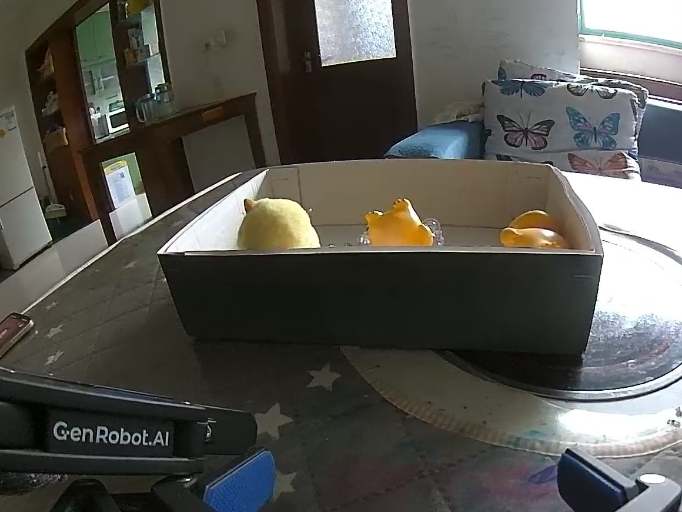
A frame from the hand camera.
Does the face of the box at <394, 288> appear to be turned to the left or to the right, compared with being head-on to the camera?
Left.

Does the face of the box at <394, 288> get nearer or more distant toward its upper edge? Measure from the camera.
Nearer.

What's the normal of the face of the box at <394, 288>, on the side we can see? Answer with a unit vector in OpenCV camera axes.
[-0.25, 0.50, -0.83]

